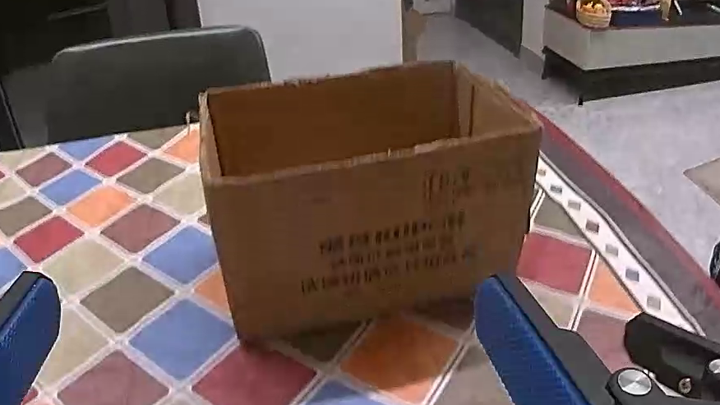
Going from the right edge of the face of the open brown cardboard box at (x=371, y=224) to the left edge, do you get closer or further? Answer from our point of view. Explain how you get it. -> Normal (right, down, forward): (0.26, 0.57, -0.78)
Result: Closer.
